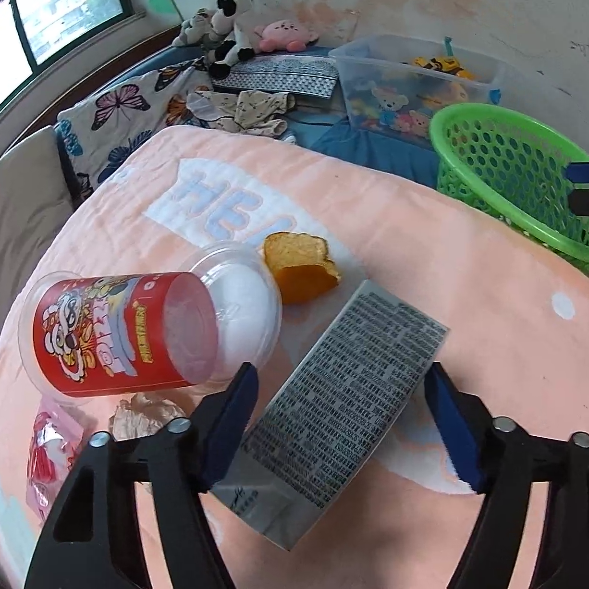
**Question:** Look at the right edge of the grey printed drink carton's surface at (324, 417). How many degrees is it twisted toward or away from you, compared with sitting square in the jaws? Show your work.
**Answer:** Normal (right, down, forward): [-0.15, -0.45, -0.88]
Line between the fingertips: [0.99, 0.01, -0.14]
Result: toward me by 2 degrees

